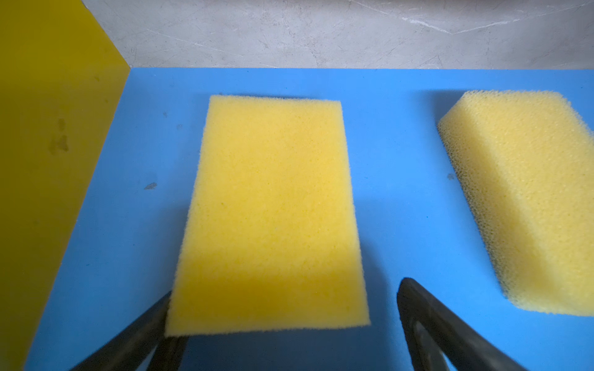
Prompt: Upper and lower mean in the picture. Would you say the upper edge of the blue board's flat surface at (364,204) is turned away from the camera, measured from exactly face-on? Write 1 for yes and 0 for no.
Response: 1

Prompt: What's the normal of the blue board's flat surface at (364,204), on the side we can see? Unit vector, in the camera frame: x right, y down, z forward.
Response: (0.07, -0.39, -0.92)

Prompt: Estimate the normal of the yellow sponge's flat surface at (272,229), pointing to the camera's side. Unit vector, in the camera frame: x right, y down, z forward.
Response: (0.07, -0.39, -0.92)

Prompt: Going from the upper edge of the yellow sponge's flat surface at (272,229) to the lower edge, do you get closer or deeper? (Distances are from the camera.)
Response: Closer.

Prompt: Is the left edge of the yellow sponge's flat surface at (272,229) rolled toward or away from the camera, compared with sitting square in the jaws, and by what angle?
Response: Toward by 4°.

